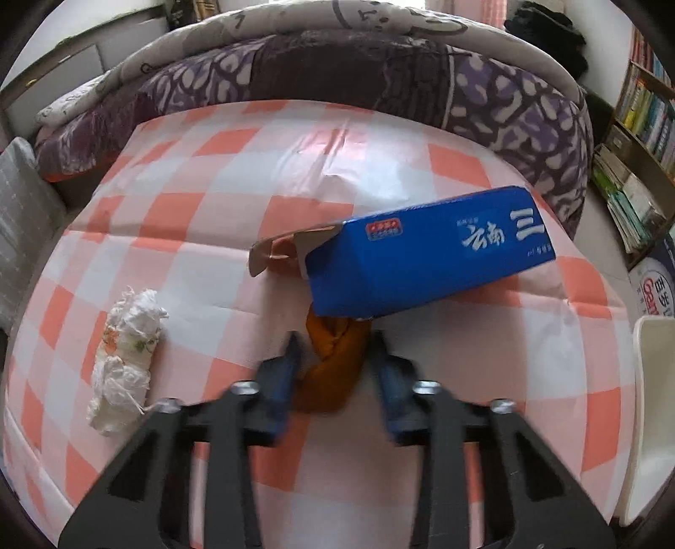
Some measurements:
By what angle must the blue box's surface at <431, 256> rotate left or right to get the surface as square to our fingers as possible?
turn it right by 3 deg
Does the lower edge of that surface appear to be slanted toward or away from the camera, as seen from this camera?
toward the camera
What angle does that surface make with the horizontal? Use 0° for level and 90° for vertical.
18 deg
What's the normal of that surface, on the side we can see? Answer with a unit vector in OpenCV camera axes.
[-0.04, -0.22, -0.97]
